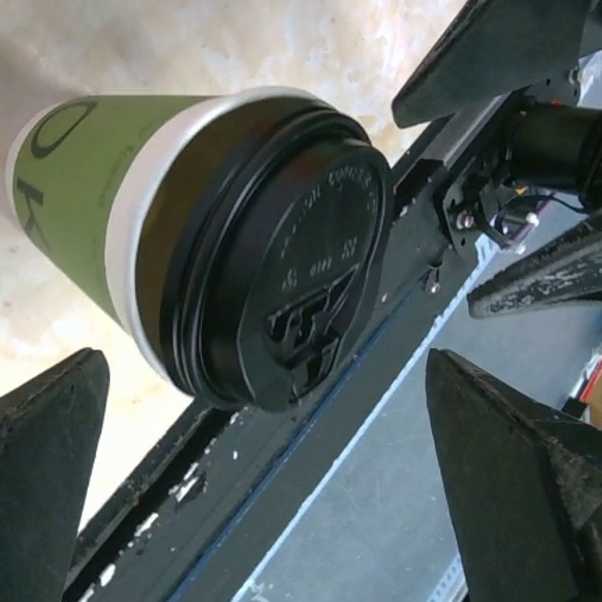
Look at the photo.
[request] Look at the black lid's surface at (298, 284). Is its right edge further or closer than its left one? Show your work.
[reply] Normal (right, down, forward): [0.82, 0.37, -0.43]
Result: further
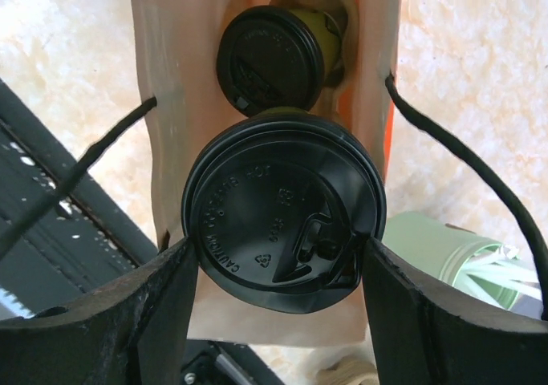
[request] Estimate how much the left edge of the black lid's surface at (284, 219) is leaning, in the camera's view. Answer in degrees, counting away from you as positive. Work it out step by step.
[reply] Normal (right, down, forward): [-0.04, 0.22, -0.97]
Result: 1
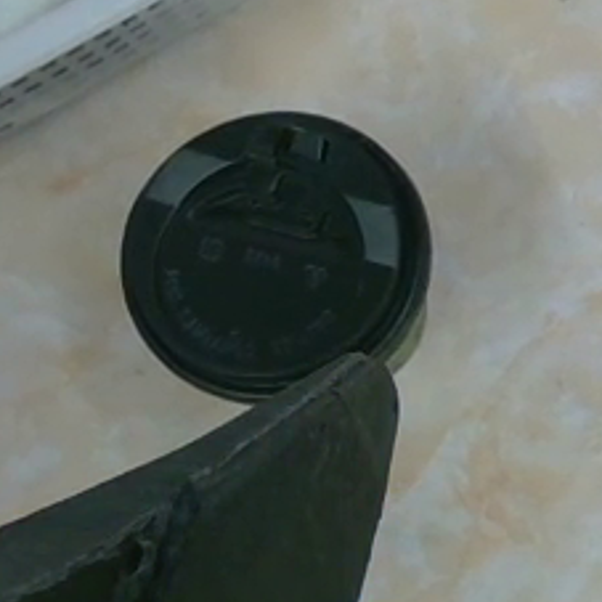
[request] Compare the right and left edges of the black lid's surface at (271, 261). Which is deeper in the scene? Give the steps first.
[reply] Normal (right, down, forward): [-0.25, -0.13, -0.96]
Result: left
